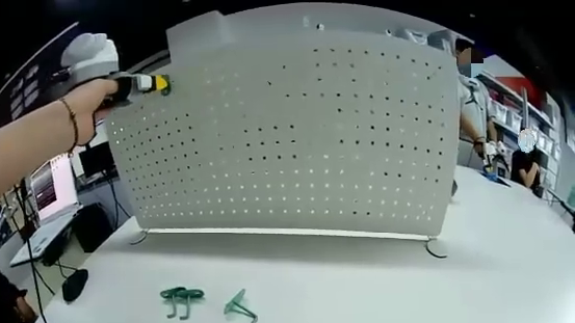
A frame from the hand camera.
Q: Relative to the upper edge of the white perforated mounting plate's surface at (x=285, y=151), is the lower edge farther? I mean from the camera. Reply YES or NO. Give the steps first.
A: Normal (right, down, forward): [-0.14, 0.25, -0.96]
Result: YES
